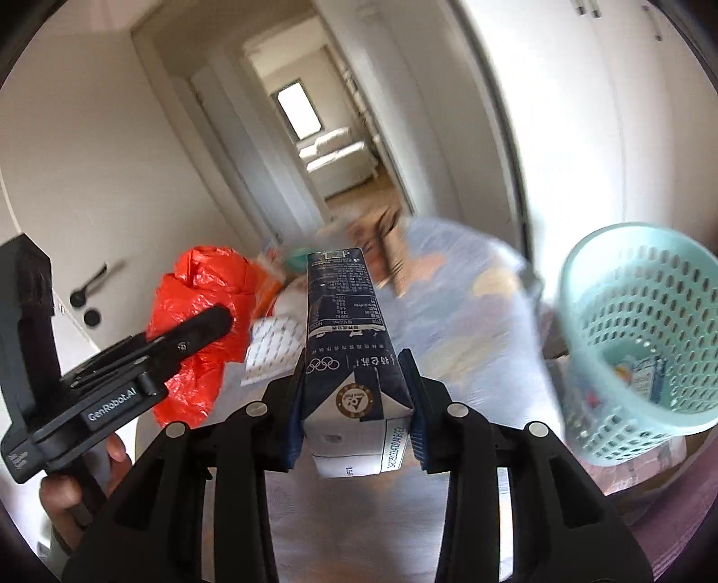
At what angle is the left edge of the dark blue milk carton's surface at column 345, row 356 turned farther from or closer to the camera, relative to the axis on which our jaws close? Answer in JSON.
{"direction": "farther", "degrees": 3}

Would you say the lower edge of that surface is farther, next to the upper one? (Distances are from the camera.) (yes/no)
no

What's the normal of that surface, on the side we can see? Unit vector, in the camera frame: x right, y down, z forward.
[-0.04, -0.83, -0.56]

